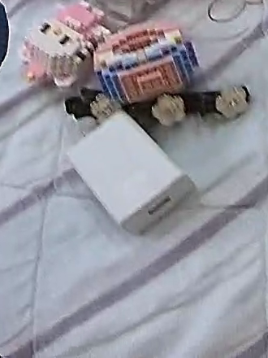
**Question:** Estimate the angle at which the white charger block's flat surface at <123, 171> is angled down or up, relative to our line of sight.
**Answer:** 21 degrees up

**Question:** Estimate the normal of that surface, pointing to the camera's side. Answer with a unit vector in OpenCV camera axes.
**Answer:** (-0.33, -0.32, -0.89)

